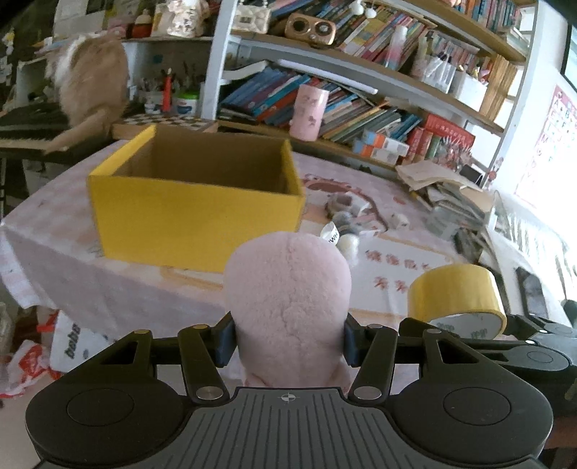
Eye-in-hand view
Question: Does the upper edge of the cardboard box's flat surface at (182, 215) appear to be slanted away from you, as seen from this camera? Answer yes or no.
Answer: No

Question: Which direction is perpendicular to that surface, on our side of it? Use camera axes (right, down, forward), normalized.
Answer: [0.09, 0.60, -0.80]

